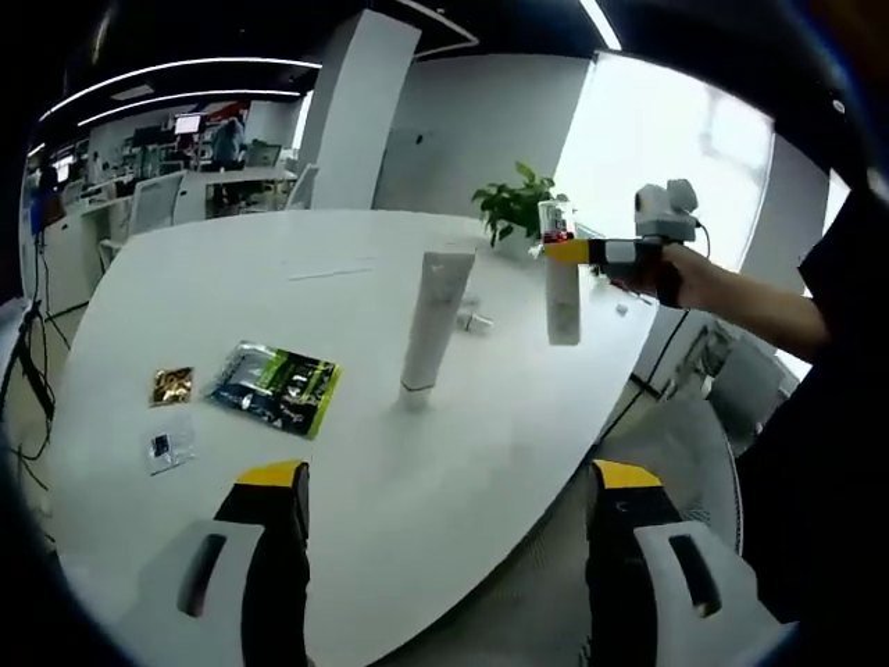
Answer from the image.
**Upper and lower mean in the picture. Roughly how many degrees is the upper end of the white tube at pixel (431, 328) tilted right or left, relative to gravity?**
Left by 1°

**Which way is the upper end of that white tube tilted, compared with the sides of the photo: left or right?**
Right

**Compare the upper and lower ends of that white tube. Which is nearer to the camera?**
Upper

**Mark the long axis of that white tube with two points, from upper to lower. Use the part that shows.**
(452, 249) and (411, 408)

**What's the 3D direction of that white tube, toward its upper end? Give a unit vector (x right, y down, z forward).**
[0.23, -0.84, -0.49]

